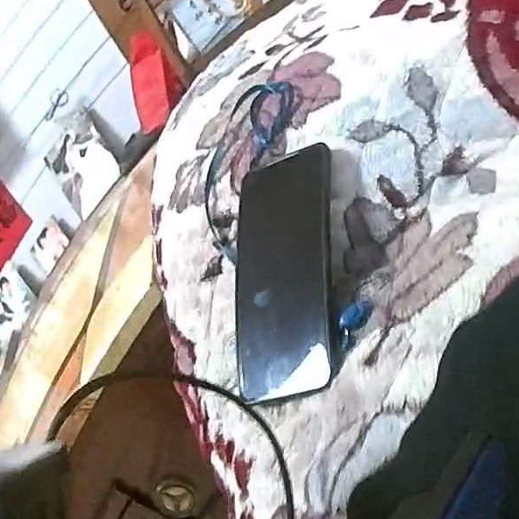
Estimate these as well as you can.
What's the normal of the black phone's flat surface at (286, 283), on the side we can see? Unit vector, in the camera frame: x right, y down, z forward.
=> [-0.62, -0.32, -0.71]
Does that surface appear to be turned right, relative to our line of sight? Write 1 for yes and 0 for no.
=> 0
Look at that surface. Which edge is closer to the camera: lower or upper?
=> The lower edge
